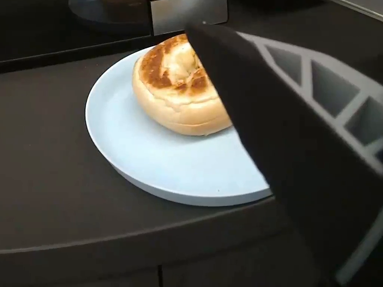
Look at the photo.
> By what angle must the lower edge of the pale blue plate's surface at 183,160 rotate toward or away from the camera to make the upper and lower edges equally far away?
Turn it away from the camera by 44 degrees.
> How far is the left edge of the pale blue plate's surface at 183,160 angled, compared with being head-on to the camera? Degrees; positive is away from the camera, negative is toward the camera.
1
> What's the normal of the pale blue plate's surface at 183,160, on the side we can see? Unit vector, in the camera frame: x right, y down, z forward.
x=0.00, y=-0.72, z=-0.69
